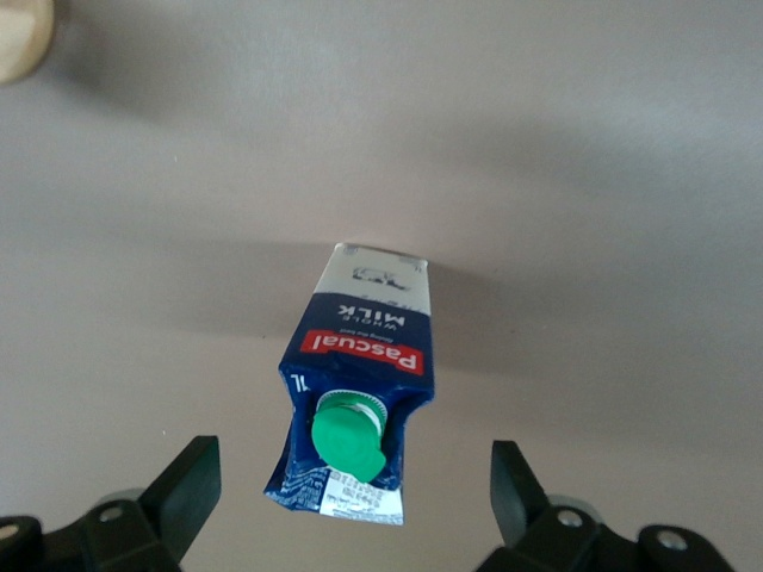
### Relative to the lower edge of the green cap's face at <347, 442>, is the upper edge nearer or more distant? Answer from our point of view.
Nearer

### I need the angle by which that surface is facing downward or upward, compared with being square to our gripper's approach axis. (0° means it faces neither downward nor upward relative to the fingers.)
11 deg downward

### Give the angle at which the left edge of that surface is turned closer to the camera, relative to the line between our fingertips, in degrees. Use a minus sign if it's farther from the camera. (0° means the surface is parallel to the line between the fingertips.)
-6

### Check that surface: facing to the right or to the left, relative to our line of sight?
To the left

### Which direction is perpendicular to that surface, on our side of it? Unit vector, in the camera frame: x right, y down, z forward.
(-0.10, 0.27, -0.96)

